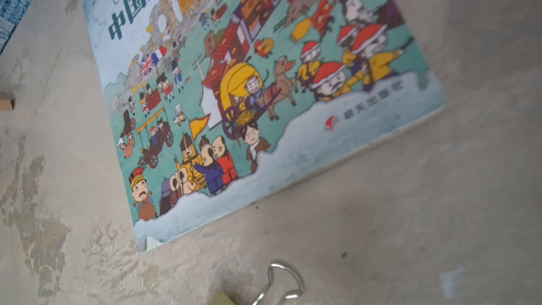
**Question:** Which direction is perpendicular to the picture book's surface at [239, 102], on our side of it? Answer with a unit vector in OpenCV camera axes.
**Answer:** [-0.38, -0.18, -0.91]

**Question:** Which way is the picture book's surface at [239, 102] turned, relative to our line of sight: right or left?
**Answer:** left

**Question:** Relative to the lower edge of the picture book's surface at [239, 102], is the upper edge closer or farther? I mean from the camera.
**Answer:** farther

